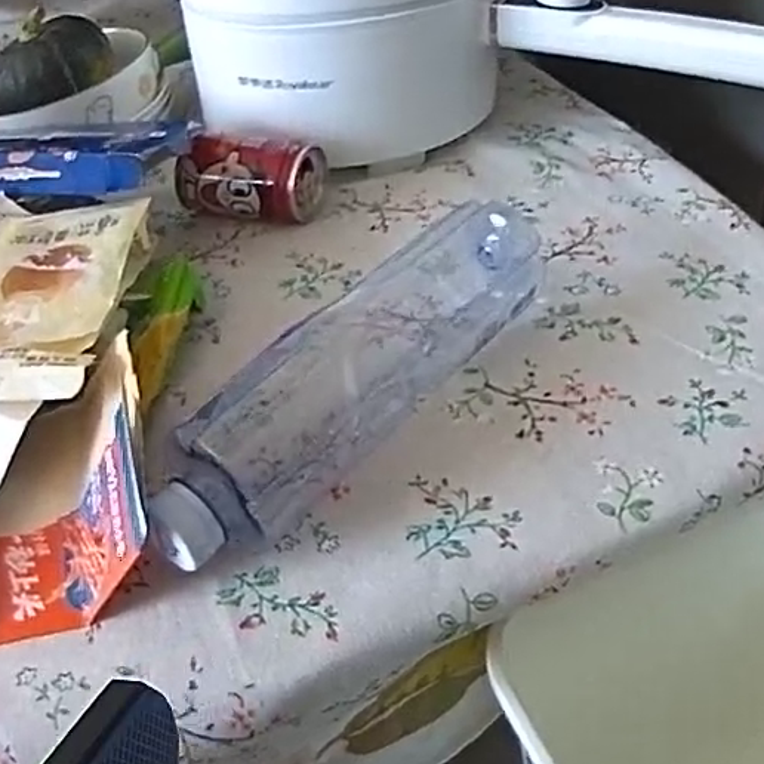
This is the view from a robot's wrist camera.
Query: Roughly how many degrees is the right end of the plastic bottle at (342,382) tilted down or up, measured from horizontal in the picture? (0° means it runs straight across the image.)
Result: 39° up
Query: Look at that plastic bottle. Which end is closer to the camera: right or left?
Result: left
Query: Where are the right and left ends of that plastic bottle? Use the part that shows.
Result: (537,229) and (153,542)
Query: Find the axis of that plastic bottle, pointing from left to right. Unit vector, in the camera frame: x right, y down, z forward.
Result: x=0.53, y=-0.45, z=0.72
